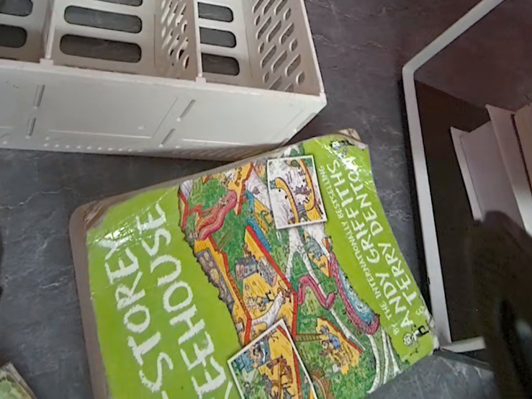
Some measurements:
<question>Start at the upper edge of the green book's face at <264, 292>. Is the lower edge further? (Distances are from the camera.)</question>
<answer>nope</answer>
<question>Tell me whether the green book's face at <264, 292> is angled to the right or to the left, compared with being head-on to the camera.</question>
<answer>right</answer>
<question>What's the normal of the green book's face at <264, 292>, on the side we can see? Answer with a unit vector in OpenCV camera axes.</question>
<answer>(0.46, -0.25, -0.85)</answer>
